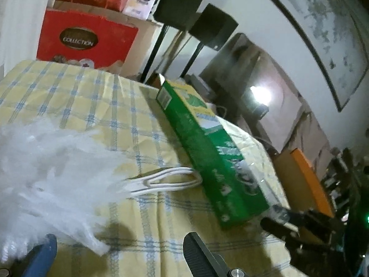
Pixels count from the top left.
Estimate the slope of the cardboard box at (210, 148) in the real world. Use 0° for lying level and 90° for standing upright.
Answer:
2°
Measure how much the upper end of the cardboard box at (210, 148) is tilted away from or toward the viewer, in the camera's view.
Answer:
28° away from the viewer
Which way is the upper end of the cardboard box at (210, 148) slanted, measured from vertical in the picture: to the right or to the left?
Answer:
to the left
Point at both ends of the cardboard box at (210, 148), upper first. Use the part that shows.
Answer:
(164, 81) and (247, 221)
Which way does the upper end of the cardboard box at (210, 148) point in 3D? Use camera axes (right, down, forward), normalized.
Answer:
x=-0.44, y=-0.75, z=0.50
